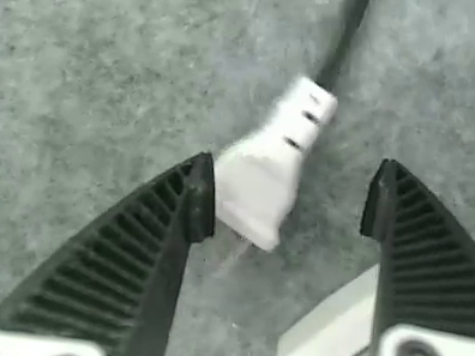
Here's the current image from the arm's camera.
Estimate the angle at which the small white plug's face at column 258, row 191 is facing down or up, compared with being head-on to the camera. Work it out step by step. Normal (right, down, forward): (0.04, 0.02, -1.00)
Result: 3 deg down
